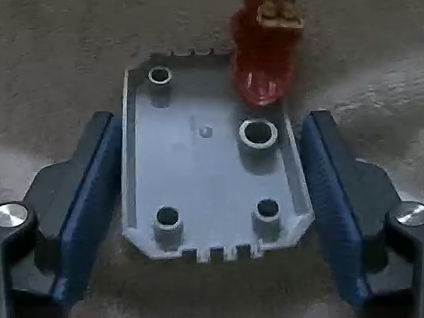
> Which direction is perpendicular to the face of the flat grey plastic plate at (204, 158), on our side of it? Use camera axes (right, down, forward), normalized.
x=0.02, y=-0.43, z=-0.90
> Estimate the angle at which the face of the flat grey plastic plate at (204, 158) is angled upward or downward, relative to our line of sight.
26° up
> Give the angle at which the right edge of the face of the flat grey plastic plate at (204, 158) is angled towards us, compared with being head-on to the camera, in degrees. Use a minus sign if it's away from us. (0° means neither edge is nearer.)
0
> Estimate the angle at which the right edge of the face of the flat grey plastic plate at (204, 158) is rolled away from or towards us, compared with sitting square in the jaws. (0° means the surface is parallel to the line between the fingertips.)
1° away
